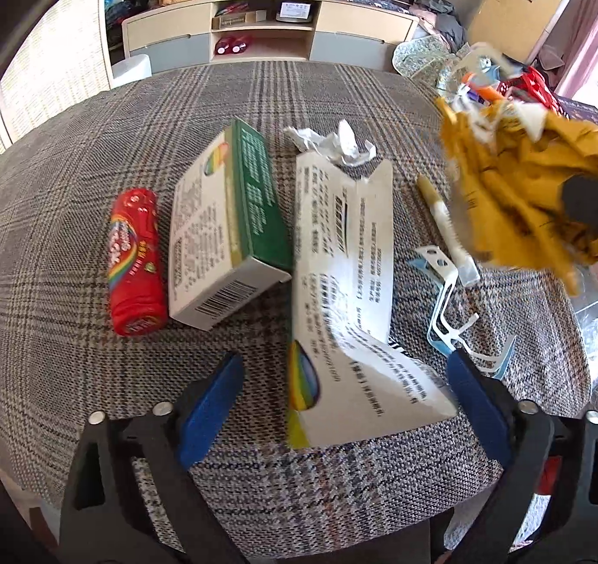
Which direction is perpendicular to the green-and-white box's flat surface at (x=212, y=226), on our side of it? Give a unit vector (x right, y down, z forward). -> (-0.61, -0.18, -0.77)
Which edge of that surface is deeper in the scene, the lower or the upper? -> the upper edge
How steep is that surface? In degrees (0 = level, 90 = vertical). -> 43 degrees
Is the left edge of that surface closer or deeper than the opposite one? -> deeper
